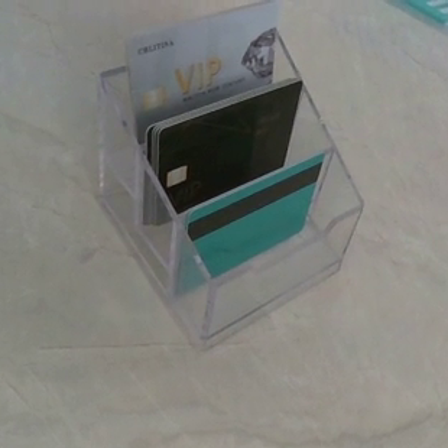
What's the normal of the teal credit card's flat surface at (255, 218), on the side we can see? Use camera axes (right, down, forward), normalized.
(0.63, 0.57, -0.52)

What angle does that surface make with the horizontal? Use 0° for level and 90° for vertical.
69 degrees

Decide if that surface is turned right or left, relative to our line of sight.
right

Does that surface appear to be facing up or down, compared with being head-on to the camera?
down

